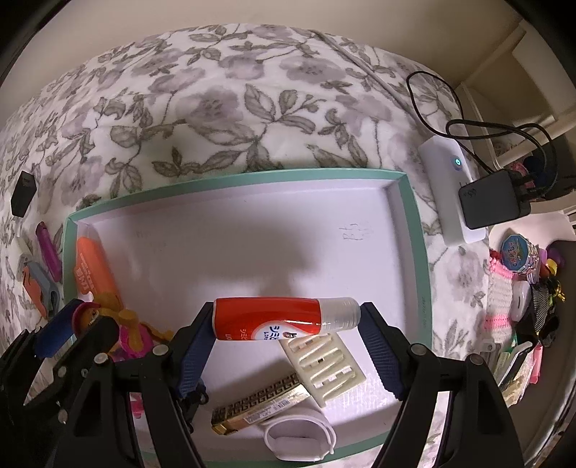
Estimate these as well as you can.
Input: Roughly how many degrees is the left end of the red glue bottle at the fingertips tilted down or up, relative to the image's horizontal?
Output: down by 3°
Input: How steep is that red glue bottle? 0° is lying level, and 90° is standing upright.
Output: 2°
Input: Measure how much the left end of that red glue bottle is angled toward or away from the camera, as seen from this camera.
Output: toward by 9°
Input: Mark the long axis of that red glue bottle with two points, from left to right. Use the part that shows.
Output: [212, 319] and [360, 311]
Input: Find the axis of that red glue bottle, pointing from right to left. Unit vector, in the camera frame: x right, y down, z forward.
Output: (-0.99, -0.01, -0.16)
